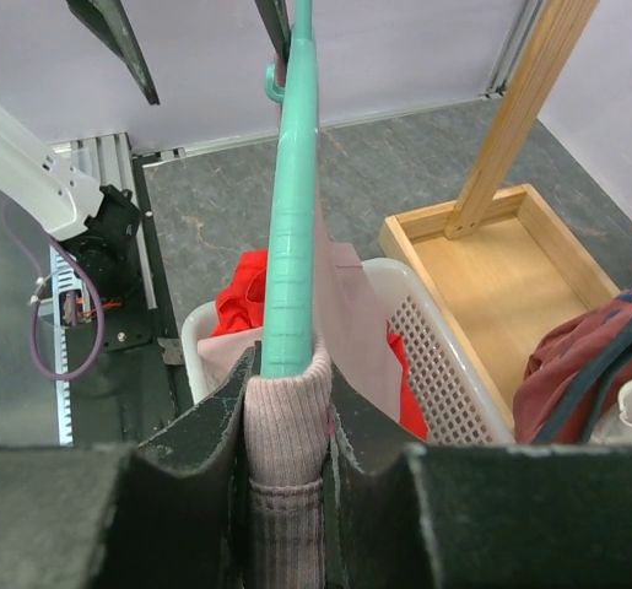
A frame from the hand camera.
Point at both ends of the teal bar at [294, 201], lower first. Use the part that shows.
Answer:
[283, 378] and [307, 0]
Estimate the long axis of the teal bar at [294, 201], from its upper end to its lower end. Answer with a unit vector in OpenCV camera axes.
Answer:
x=-0.02, y=0.81, z=-0.59
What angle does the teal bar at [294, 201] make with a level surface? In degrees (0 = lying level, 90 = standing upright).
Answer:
2°
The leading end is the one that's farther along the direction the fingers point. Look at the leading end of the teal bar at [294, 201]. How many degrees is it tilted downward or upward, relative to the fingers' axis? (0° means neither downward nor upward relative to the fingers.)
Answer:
Up by 5°
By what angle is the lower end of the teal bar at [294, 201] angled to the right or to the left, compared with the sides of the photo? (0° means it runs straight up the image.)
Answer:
Left by 4°
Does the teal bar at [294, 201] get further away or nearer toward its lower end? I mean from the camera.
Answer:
Nearer
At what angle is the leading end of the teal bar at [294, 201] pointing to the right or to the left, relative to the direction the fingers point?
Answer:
Right by 3°
